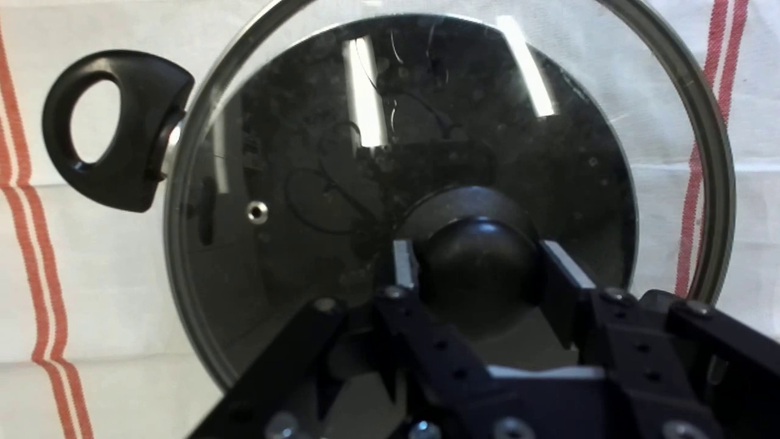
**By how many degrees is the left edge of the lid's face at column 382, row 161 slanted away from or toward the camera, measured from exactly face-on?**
0 degrees

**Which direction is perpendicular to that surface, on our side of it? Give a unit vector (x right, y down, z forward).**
[0.02, 0.18, -0.98]

